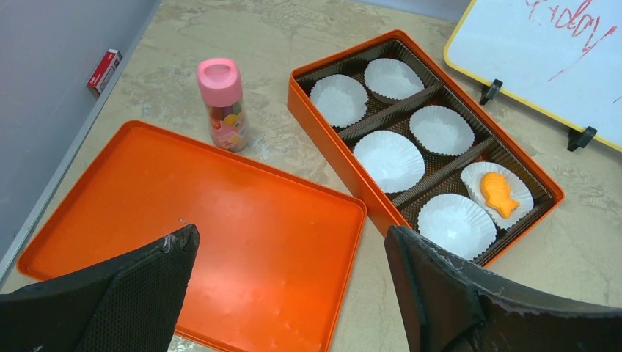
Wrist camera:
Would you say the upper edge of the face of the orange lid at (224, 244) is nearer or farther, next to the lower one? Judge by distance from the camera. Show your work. Normal (right, down, forward): (0.10, -0.44, -0.89)
Result: Farther
